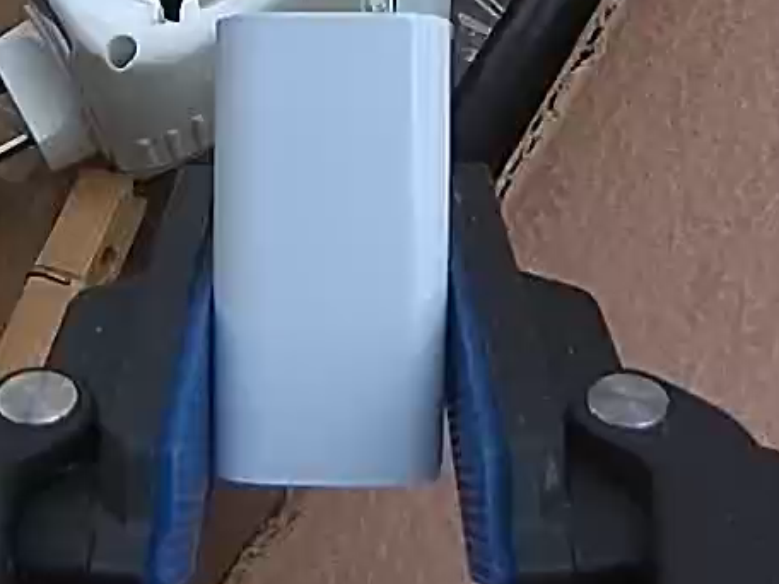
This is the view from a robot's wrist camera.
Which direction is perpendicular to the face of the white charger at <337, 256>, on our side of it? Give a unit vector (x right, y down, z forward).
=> [0.03, 0.05, -1.00]
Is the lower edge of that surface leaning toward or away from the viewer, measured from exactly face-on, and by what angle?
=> 1° away
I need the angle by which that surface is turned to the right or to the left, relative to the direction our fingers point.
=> 2° left
